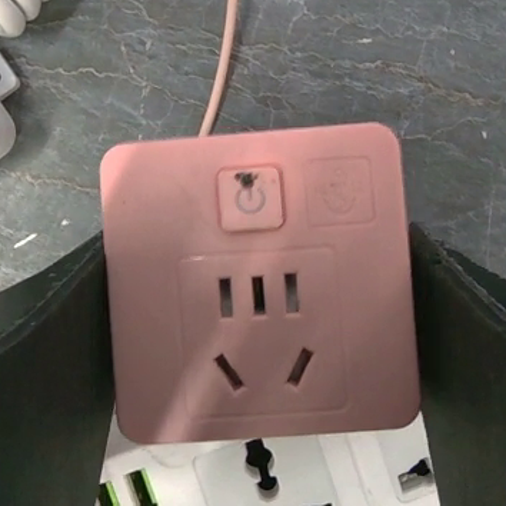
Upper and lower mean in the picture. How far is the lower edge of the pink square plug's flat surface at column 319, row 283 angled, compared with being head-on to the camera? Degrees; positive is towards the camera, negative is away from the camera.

-6

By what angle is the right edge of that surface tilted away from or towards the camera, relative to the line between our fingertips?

Towards the camera by 1°

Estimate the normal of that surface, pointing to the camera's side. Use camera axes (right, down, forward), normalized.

[-0.05, 0.05, -1.00]

